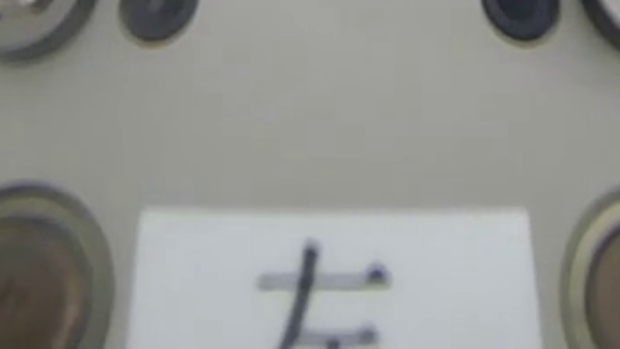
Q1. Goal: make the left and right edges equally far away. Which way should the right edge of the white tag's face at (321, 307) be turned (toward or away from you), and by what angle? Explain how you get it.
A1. Normal (right, down, forward): x=-0.01, y=-0.29, z=-0.96
Result: 0°

